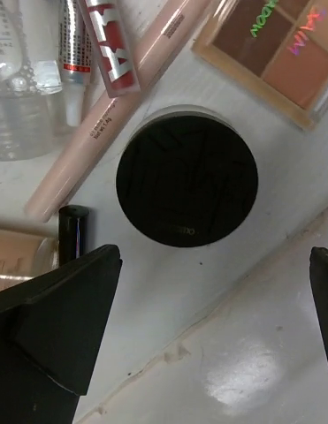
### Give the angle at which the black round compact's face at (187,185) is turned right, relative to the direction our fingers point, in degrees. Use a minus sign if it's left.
8

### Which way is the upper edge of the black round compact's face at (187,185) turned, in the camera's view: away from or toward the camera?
Toward

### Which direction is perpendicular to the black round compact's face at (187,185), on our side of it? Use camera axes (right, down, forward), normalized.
[-0.05, 0.40, -0.92]

